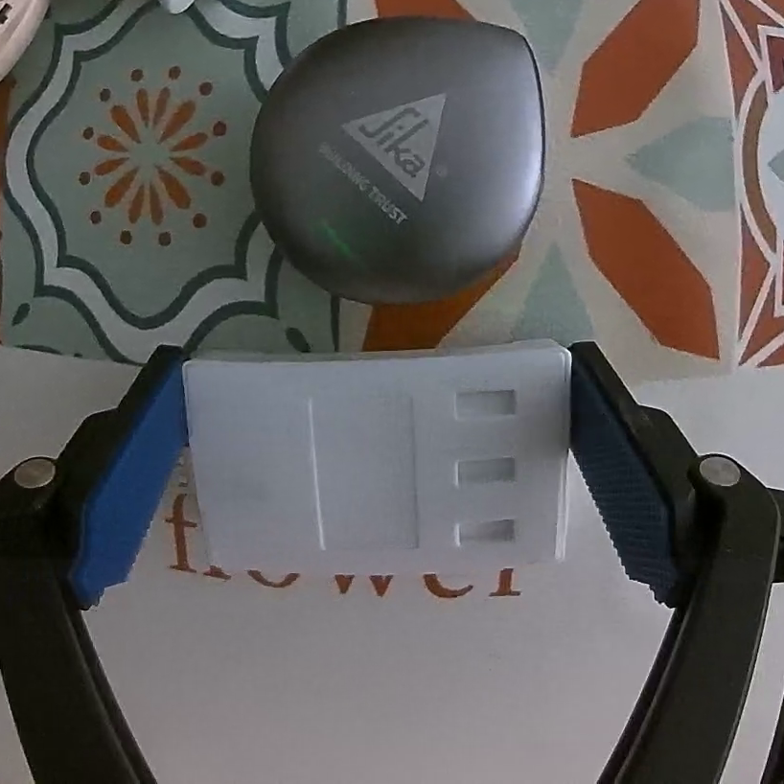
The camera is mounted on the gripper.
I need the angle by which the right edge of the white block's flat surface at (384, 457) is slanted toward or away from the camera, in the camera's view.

2° toward

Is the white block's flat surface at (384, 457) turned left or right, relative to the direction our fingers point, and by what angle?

3° left

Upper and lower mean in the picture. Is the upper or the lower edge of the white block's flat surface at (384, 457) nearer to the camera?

upper

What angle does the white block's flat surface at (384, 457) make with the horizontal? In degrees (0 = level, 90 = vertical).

2°

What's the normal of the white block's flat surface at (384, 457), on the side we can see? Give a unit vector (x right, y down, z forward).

x=-0.02, y=0.27, z=-0.96

